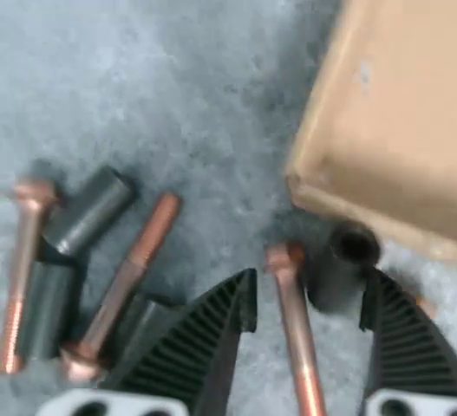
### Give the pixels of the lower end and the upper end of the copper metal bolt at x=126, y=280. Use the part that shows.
x=71, y=380 and x=174, y=194

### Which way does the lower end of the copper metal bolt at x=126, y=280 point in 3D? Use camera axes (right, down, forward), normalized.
[-0.45, 0.88, -0.14]

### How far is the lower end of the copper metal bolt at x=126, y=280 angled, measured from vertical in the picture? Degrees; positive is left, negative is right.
29

